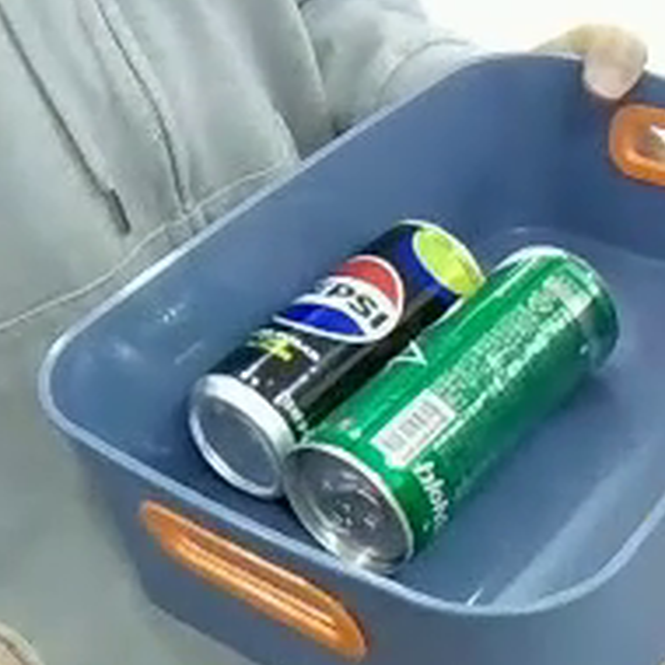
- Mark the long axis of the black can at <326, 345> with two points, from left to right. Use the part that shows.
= <200, 455> and <454, 237>
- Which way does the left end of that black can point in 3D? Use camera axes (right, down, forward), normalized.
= [-0.60, 0.52, -0.60]
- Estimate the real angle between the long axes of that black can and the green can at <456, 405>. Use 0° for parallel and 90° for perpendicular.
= 2 degrees.
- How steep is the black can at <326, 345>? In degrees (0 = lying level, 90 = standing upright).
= 4 degrees.
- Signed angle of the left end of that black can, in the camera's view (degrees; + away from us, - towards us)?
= -37
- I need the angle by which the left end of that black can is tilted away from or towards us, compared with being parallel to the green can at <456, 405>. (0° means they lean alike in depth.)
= Towards by 2 degrees.
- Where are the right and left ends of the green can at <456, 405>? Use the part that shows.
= <594, 272> and <319, 540>
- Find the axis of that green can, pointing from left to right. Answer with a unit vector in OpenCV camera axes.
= [0.62, -0.54, 0.57]
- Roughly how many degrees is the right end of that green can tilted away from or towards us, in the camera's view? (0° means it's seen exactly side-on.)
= Away by 37 degrees.
